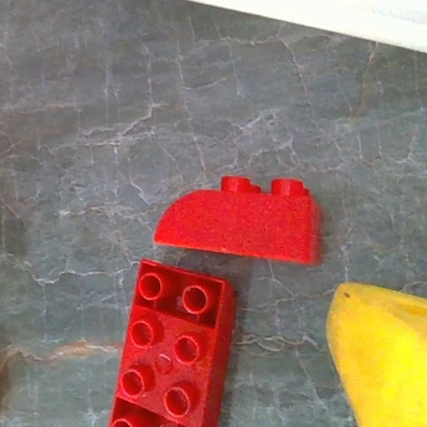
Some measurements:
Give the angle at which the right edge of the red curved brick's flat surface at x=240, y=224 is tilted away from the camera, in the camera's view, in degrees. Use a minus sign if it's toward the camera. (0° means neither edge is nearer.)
-13
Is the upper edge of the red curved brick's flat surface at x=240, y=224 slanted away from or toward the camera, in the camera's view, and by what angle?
Away by 5°
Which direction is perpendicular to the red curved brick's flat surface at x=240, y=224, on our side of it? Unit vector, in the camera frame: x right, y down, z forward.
[-0.28, -0.11, -0.95]
